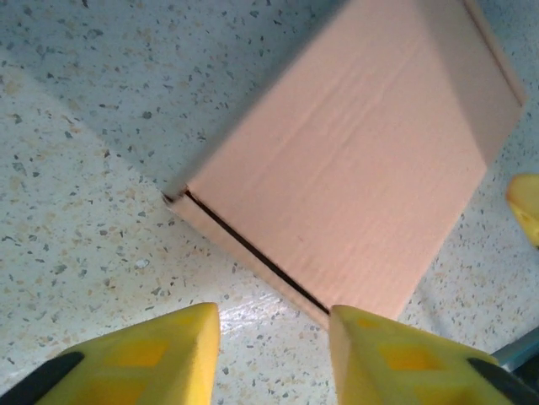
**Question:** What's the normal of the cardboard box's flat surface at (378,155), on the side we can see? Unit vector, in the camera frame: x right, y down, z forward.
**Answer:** [0.39, 0.05, -0.92]

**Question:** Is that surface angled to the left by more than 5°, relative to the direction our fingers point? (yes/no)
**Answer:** No.

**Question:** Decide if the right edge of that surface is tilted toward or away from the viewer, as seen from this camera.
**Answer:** Away from the viewer.

